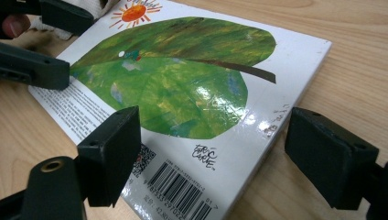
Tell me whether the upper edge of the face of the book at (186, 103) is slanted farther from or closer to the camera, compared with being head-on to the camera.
Farther.
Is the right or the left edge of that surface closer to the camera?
Right.
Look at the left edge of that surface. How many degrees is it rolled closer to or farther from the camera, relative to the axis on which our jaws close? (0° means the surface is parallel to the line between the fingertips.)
15° farther.
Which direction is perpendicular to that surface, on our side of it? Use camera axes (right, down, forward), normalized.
x=-0.25, y=-0.47, z=-0.85
